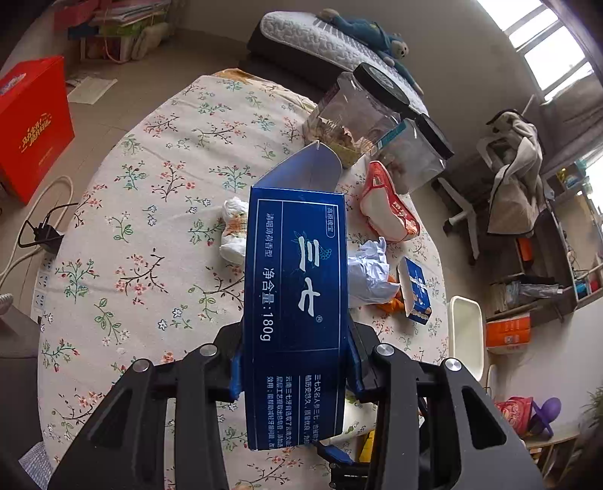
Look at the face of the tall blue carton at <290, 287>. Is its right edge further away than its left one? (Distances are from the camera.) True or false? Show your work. Normal (right, down, forward): [0.20, -0.17, -0.96]
Result: True
